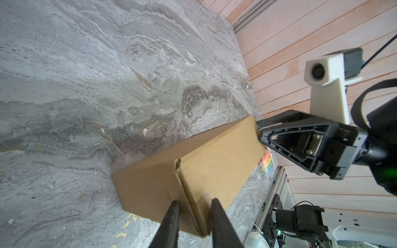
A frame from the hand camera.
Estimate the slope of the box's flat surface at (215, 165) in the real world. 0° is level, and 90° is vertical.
2°

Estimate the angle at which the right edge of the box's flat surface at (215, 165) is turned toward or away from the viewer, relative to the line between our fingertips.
away from the viewer by 46°

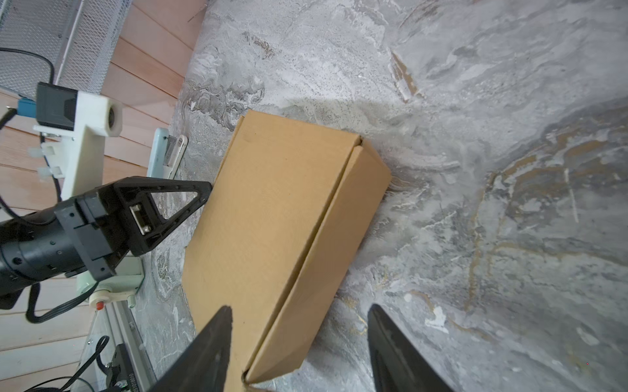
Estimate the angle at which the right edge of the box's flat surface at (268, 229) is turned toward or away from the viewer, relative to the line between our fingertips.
toward the viewer by 43°

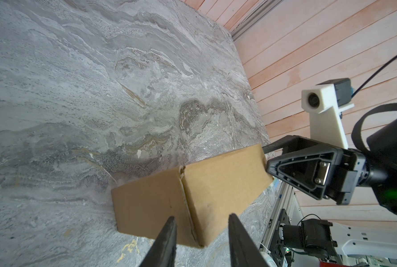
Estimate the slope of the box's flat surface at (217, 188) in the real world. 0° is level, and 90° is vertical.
5°

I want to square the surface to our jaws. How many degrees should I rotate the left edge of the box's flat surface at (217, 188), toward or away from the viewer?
turn it away from the viewer by 48°

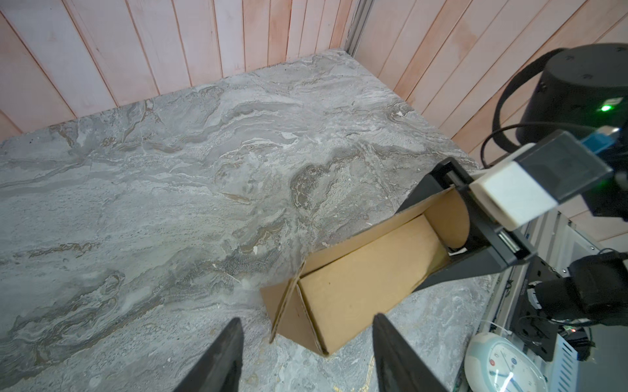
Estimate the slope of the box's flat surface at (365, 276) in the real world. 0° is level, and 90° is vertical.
8°

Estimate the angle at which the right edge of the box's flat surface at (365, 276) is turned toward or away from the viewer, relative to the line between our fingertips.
away from the viewer by 19°

